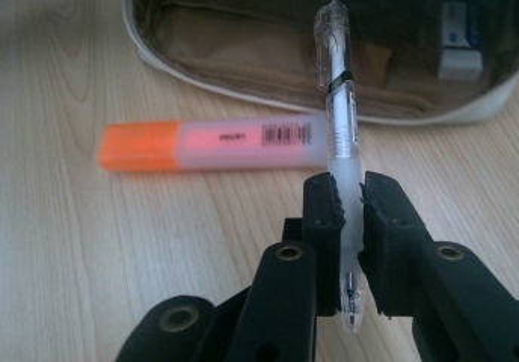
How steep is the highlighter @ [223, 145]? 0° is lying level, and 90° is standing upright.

1 degree

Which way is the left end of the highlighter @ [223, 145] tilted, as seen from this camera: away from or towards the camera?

away

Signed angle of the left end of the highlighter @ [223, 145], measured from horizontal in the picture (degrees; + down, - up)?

2

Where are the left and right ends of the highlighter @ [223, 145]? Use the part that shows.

[98, 150] and [328, 141]

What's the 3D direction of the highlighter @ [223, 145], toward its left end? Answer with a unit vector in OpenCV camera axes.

(-0.96, 0.03, 0.27)

